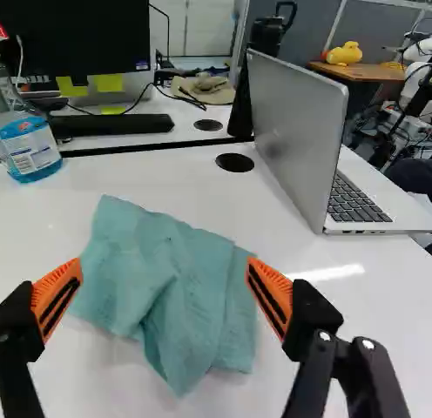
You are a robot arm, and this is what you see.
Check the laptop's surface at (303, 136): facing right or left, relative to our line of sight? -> Left.
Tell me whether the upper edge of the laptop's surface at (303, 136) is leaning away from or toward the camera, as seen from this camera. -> Toward.
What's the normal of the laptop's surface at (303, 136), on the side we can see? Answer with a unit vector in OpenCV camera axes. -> [-0.96, 0.28, 0.00]
